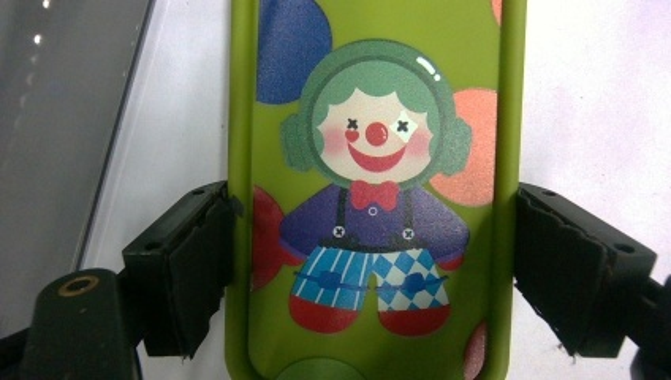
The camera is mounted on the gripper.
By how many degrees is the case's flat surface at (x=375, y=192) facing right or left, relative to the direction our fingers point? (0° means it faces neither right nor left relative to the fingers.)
Left by 1°.
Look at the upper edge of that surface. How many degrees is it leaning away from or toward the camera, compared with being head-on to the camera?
Toward by 3°.
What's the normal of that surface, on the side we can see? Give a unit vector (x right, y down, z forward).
x=-0.02, y=0.05, z=-1.00
